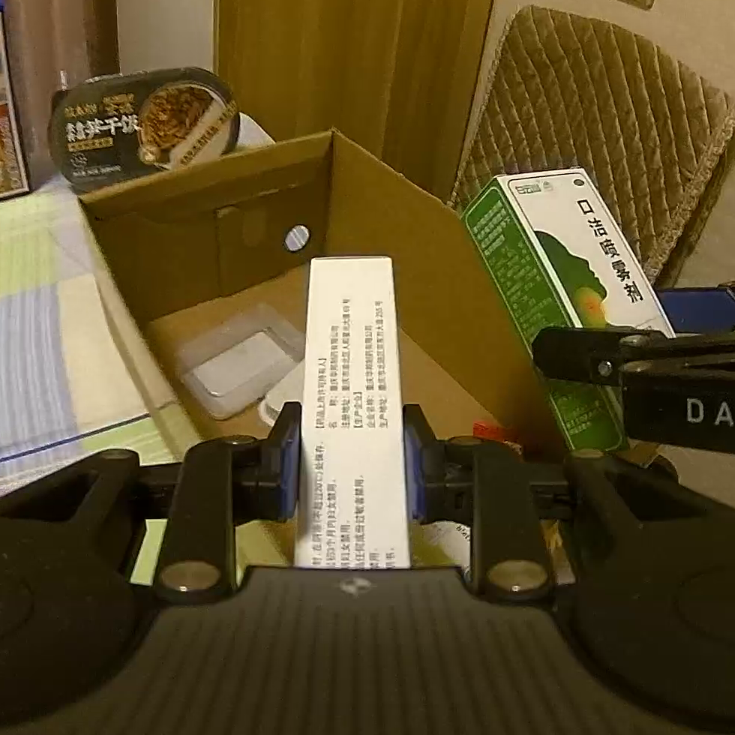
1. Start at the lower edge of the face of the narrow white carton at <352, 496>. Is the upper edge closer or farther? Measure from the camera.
farther
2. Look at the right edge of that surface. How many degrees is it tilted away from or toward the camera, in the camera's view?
3° toward
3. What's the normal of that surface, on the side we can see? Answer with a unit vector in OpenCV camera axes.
[-0.03, -0.46, -0.89]
